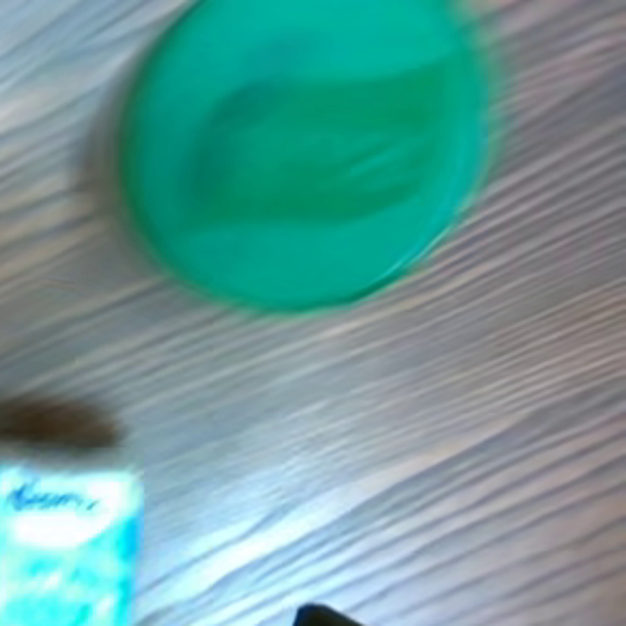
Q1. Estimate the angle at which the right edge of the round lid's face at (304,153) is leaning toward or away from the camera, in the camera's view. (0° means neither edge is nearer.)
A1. away from the camera by 20 degrees

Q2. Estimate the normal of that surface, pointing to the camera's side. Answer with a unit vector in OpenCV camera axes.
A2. (0.35, 0.21, -0.91)

